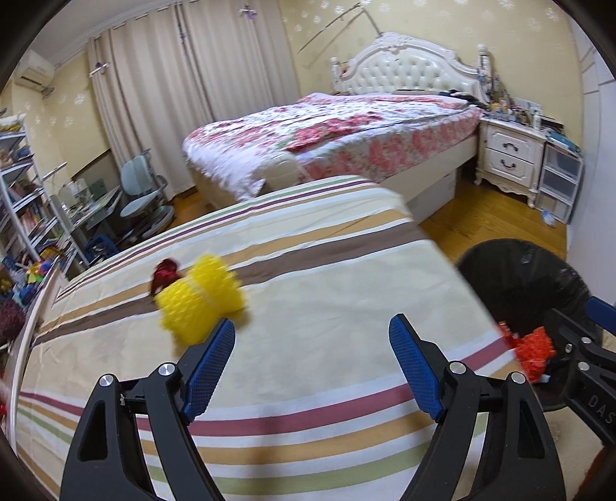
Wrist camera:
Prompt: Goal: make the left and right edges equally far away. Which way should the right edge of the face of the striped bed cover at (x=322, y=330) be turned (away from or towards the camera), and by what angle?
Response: Turn it 11 deg away from the camera

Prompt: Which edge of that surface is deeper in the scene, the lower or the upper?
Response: Upper

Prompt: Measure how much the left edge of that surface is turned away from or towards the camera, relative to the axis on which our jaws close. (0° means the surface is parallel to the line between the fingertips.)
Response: 12 deg away

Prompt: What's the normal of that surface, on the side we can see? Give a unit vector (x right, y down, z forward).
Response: (-0.20, -0.76, -0.61)

